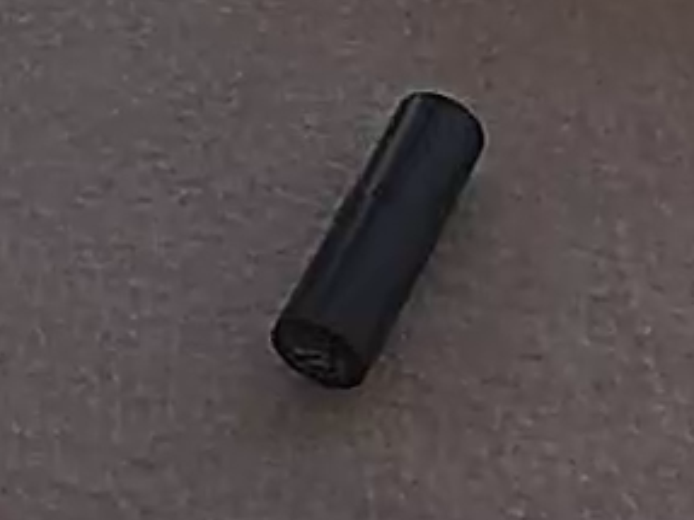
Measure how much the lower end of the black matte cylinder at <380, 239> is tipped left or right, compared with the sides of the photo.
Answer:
Left by 28 degrees
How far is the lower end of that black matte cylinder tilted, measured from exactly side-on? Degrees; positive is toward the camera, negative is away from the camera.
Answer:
33
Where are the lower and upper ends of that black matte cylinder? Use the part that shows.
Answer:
<305, 377> and <452, 100>
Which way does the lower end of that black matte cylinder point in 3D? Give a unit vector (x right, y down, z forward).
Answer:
(-0.41, 0.75, -0.52)
